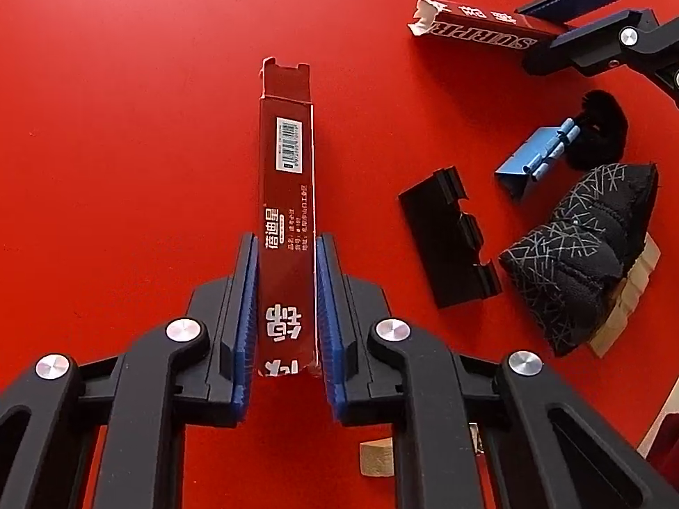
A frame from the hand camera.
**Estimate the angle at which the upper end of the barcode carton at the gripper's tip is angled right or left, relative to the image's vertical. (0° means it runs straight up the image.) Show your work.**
Ends: upper column 286, row 57; lower column 287, row 377
Result: 0 degrees.

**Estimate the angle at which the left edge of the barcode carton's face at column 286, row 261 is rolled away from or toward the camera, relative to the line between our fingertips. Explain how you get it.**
Normal (right, down, forward): x=0.46, y=-0.09, z=-0.89
Line between the fingertips: x=0.99, y=-0.01, z=0.13
Result: 20 degrees toward the camera.

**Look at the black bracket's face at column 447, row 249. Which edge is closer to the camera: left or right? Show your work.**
Normal (right, down, forward): x=-0.83, y=0.28, z=-0.49
Result: The right edge.

